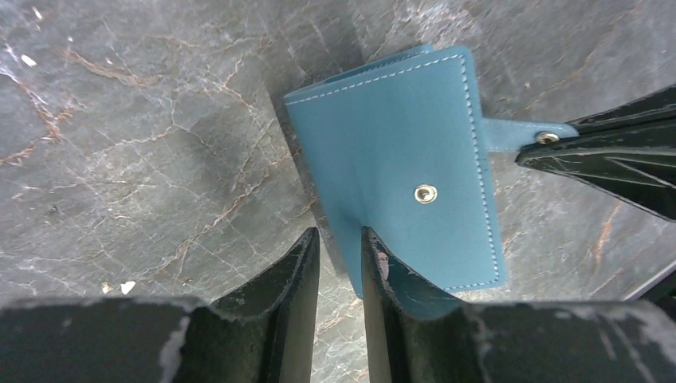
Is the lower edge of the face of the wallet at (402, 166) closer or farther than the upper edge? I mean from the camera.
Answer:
Farther.
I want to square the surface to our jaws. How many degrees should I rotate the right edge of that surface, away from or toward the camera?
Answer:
Turn it away from the camera by 11 degrees.
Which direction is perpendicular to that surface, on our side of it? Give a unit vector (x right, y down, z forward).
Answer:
(-0.20, 0.37, -0.91)
